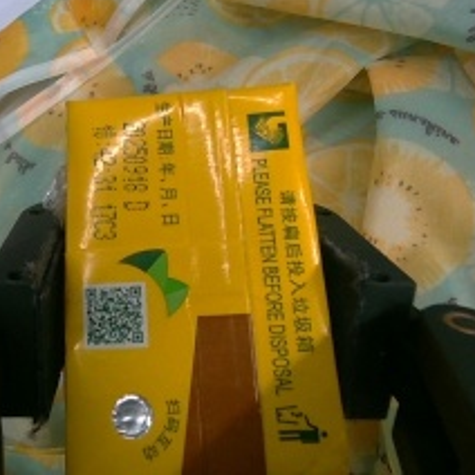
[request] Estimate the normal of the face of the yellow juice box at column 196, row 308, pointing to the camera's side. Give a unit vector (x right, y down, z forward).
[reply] (0.16, -0.24, -0.96)
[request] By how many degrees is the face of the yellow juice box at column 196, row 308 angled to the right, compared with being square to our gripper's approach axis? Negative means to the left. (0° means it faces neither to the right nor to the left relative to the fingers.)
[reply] -3
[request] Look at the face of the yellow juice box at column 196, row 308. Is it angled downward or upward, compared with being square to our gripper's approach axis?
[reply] up
